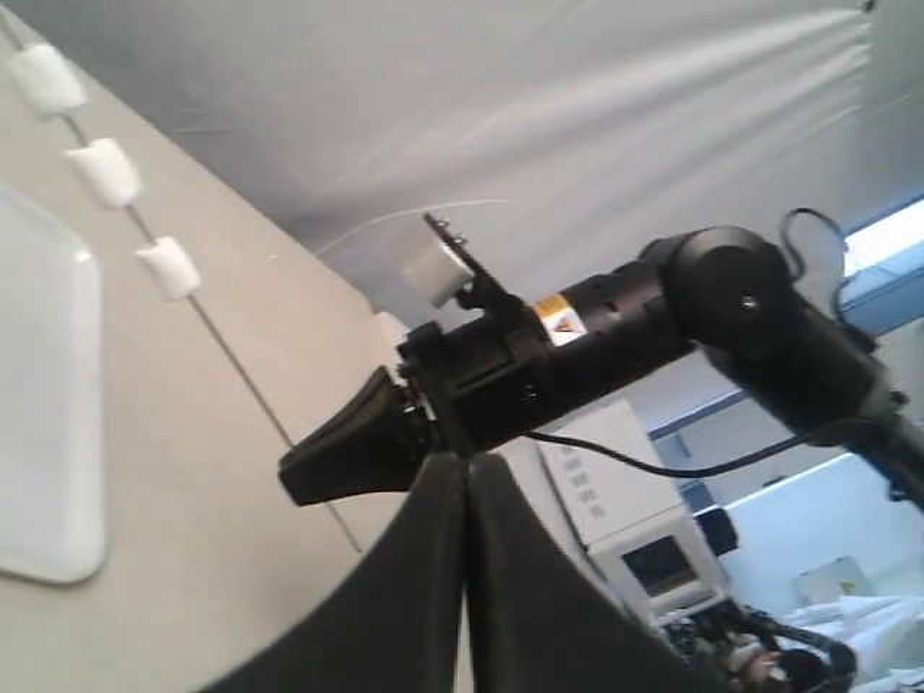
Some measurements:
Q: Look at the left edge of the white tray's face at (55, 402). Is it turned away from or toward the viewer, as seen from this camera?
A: Toward.
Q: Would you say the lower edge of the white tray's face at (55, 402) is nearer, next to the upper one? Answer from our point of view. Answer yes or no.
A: Yes.
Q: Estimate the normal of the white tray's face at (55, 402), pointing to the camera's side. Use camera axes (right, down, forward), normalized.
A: [0.83, -0.53, -0.18]
